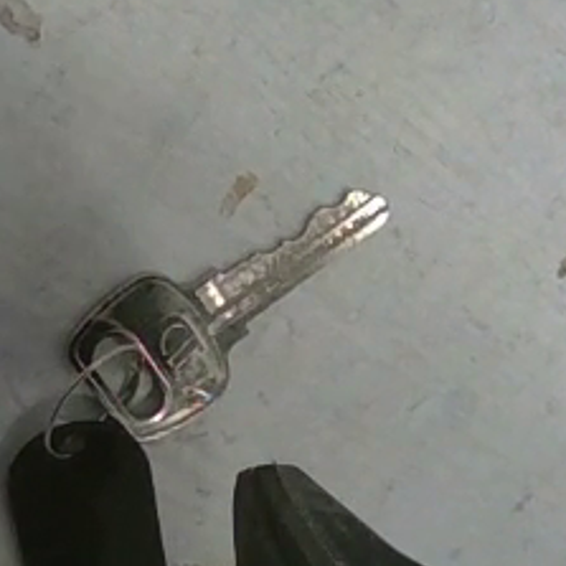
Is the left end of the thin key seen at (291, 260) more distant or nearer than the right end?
Nearer
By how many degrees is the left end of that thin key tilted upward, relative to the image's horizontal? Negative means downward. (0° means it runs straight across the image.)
-33
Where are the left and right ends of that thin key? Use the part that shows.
(201, 320) and (384, 199)
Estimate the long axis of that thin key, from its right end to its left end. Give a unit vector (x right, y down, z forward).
[-0.82, 0.54, -0.18]
